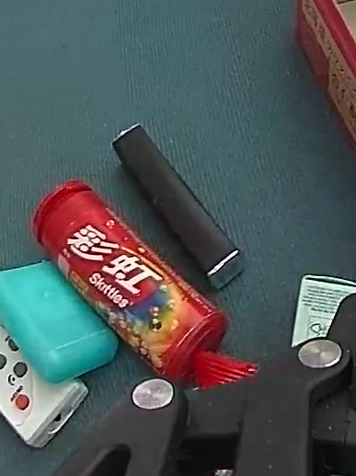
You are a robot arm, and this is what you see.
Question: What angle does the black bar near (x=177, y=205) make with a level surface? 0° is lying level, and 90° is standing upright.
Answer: 0°

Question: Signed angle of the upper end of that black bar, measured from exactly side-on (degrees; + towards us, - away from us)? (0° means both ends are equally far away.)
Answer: -32

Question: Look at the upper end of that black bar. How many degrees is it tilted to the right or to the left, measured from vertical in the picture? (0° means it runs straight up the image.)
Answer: 36° left

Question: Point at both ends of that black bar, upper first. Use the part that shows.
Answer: (x=124, y=129) and (x=234, y=279)

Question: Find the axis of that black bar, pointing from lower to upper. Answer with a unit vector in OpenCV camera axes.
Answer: [-0.53, -0.69, 0.49]

